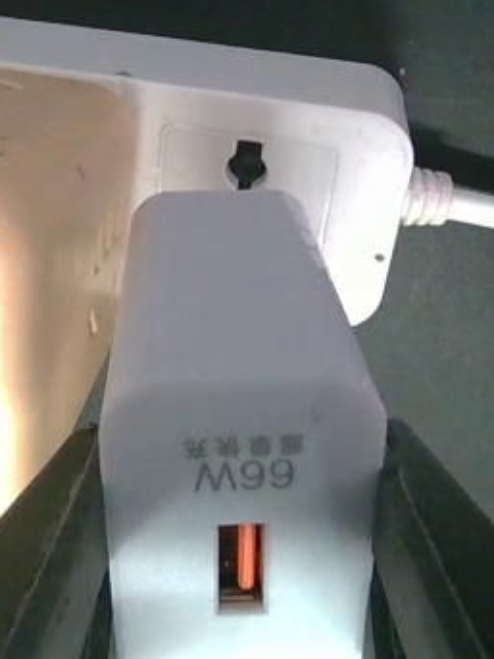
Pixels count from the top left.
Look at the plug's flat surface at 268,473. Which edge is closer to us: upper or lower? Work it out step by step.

Normal (right, down, forward): x=0.12, y=0.50, z=-0.86
Result: Upper.

